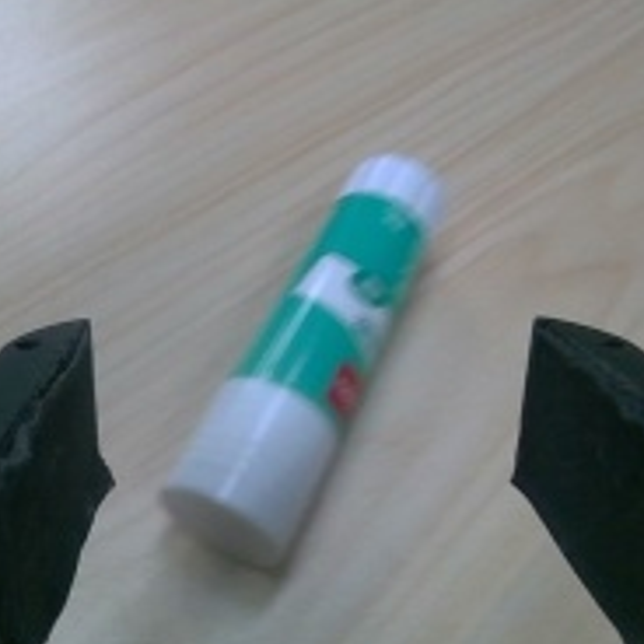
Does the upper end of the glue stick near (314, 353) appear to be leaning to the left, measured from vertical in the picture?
No
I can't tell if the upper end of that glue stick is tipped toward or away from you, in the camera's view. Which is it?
Away from me
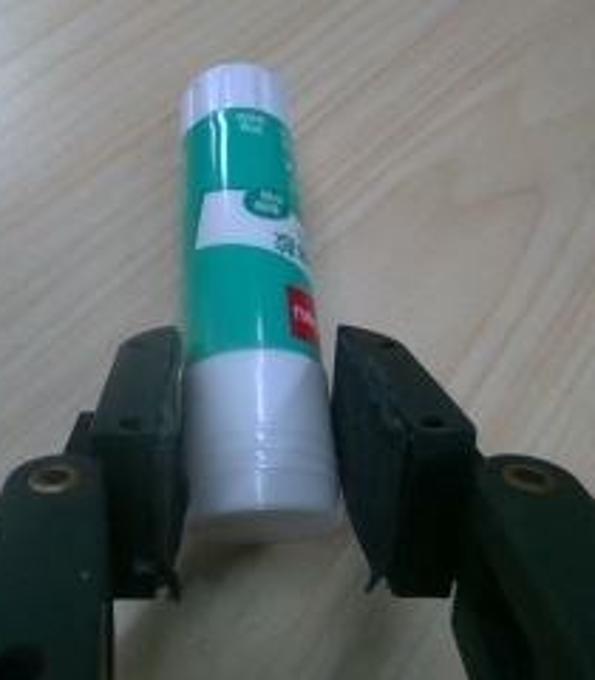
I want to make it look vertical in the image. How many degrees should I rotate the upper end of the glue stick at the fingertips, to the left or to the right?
Turn it to the right by 6 deg
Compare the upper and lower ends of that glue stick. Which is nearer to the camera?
The lower end
